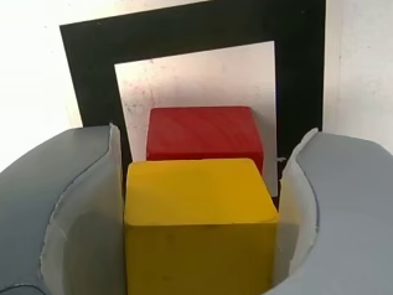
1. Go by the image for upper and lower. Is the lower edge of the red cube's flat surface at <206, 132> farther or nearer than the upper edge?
Nearer
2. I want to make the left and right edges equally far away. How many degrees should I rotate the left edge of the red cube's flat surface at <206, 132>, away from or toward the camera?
Turn it 4 degrees away from the camera
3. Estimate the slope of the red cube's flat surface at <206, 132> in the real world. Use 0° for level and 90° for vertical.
89 degrees
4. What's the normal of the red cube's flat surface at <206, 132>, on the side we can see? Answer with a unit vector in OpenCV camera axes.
[0.02, -0.89, -0.45]
